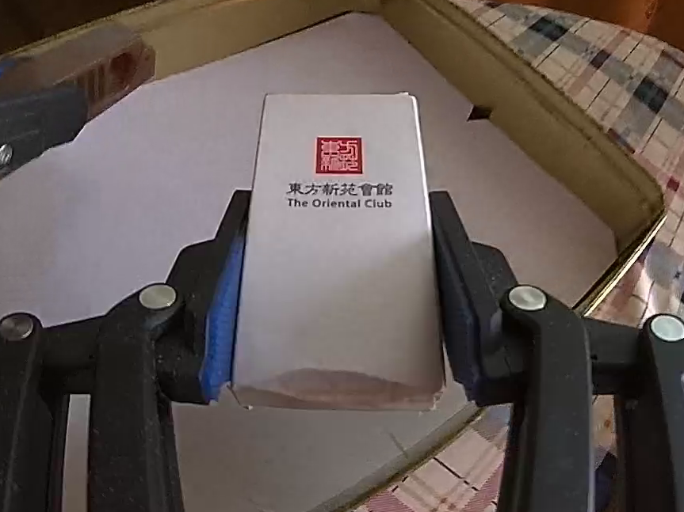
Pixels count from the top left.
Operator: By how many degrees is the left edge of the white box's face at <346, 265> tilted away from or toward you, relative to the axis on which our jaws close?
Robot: toward by 1°
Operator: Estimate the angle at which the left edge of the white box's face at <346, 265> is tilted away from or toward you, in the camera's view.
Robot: toward by 3°
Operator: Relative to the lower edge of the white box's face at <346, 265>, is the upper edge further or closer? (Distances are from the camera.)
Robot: further
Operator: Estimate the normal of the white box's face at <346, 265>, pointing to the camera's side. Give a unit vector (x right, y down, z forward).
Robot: x=0.03, y=-0.42, z=-0.91
